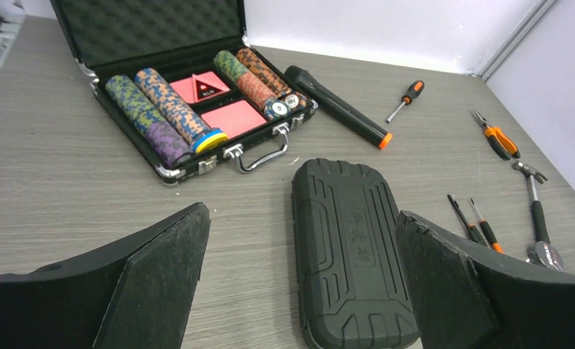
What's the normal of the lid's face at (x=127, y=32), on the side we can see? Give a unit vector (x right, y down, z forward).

(0.69, 0.41, -0.59)

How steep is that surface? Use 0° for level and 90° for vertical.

68 degrees

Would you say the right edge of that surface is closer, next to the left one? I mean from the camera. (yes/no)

No

